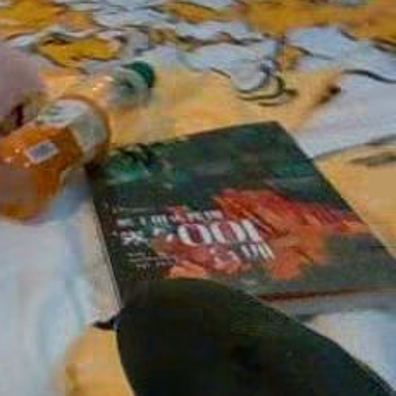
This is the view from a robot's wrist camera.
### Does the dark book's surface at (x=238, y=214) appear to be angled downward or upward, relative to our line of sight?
up

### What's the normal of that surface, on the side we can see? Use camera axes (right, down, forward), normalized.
(0.02, -0.86, -0.51)

